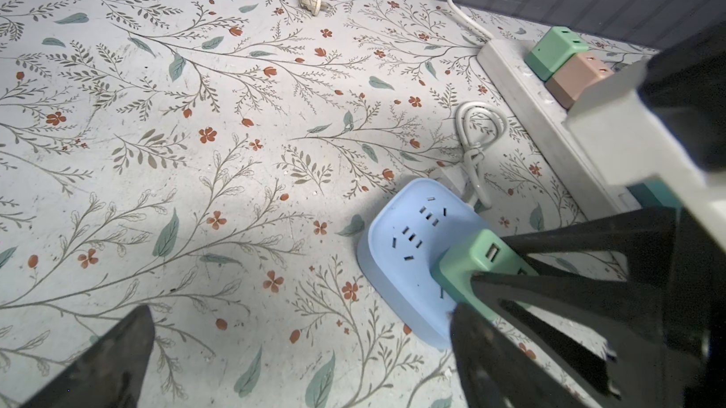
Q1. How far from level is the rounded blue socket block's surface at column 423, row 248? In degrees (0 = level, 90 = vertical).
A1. 0 degrees

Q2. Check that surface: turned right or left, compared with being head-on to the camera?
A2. Right

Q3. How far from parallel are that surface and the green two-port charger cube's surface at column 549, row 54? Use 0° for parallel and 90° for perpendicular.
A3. 88 degrees

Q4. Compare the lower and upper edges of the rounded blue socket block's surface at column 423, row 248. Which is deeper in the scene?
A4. The upper edge

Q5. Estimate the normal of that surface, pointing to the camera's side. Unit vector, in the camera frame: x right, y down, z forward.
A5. [0.34, -0.42, -0.84]

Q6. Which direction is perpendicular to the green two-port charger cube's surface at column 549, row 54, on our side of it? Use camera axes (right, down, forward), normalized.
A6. [-0.91, 0.14, -0.39]

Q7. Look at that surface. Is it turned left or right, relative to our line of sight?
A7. Left

